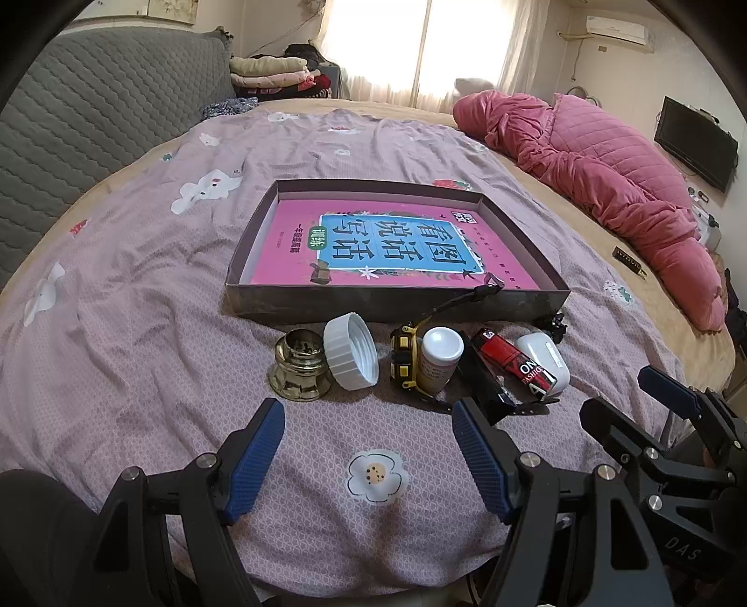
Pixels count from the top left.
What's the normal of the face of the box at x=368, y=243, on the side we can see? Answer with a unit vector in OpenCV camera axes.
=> x=0.11, y=-0.72, z=-0.69
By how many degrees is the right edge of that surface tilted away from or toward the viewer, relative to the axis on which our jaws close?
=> 5° away
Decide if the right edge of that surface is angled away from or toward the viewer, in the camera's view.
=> Away
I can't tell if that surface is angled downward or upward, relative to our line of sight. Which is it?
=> Up
